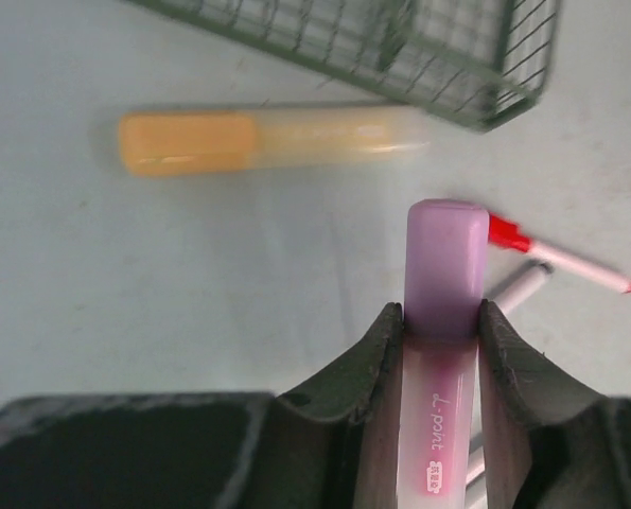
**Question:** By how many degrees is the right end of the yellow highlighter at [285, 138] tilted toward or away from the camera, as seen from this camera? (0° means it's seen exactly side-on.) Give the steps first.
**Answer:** Ends: right [424, 133]; left [118, 145]
Axis, left to right (right, down, forward): x=0.98, y=-0.15, z=0.16
Result: 8 deg away.

